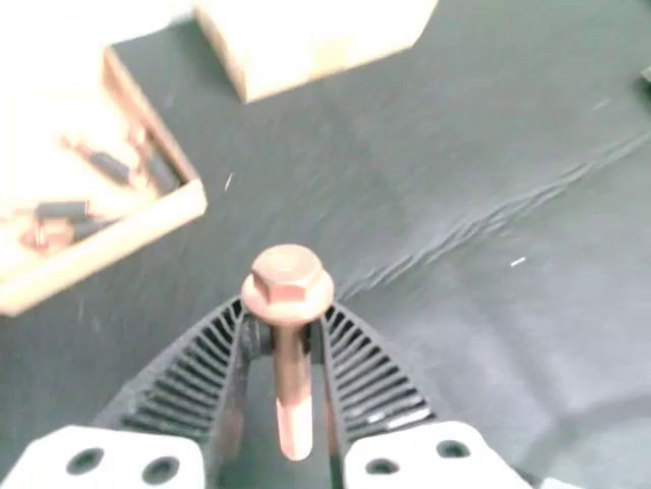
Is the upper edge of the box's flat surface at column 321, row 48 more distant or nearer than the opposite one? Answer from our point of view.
nearer
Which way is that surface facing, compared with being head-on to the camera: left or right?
right
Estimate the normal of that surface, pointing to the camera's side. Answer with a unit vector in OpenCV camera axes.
(0.46, 0.85, -0.25)
